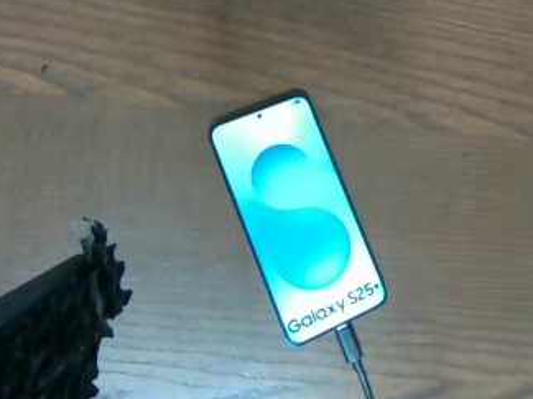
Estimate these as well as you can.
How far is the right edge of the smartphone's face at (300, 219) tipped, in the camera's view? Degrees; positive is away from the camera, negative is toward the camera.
8
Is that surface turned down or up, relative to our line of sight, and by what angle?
down by 2 degrees
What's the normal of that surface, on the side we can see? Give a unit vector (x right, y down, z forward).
(0.07, 0.00, -1.00)
